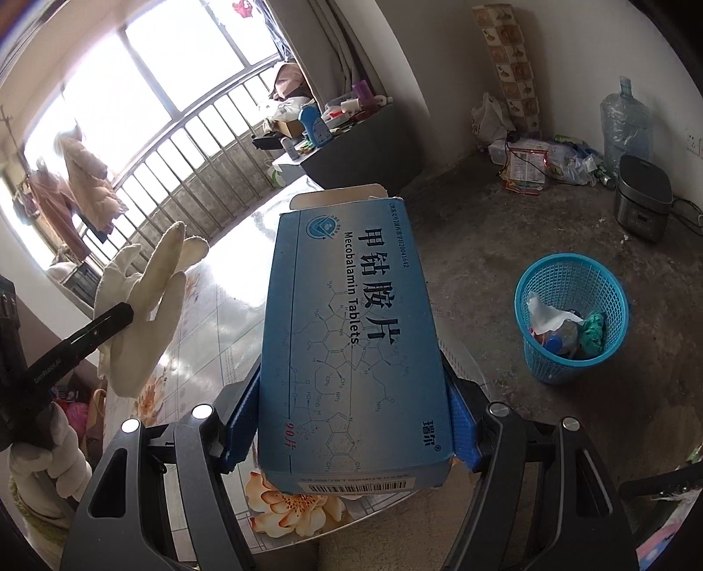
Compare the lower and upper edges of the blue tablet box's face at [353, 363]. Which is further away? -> The upper edge
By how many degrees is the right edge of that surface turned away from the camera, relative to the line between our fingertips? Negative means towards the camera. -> -6
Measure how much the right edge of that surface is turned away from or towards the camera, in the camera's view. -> 5° towards the camera
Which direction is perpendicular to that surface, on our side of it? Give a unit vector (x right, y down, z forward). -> [-0.10, -0.55, -0.83]
